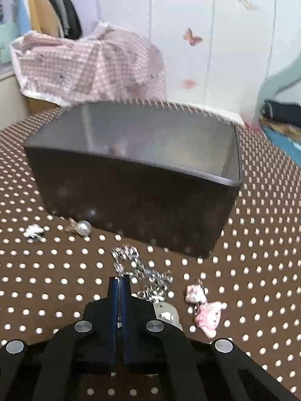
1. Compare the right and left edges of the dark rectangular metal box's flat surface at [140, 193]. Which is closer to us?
The right edge.
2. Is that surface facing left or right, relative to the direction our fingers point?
Left.
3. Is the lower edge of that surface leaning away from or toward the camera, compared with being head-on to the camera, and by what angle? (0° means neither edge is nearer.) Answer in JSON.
{"direction": "away", "degrees": 40}
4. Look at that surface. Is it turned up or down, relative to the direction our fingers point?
Down.
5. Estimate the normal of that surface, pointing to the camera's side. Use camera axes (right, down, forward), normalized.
x=-0.29, y=0.64, z=-0.72
